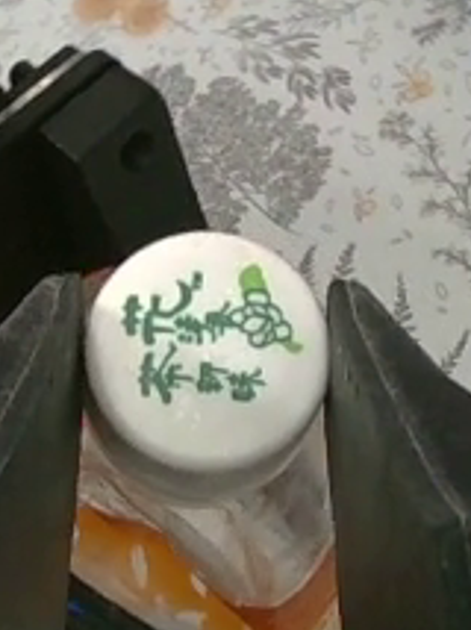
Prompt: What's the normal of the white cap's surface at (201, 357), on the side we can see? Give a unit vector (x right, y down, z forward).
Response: (-0.03, -0.35, -0.94)

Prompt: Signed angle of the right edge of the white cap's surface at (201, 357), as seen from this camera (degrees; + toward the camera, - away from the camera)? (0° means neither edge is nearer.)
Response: 4

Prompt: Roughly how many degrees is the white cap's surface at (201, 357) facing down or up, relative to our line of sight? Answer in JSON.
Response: {"direction": "up", "degrees": 18}

